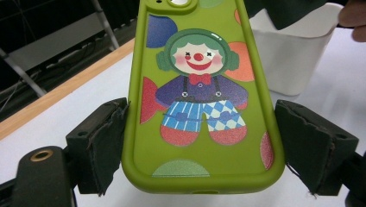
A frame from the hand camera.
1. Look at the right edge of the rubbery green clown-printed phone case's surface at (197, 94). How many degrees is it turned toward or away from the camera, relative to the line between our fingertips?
1 degree away
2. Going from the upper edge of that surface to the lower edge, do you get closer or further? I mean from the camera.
closer
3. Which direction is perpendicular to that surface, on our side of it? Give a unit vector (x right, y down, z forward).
(0.02, -0.43, -0.90)
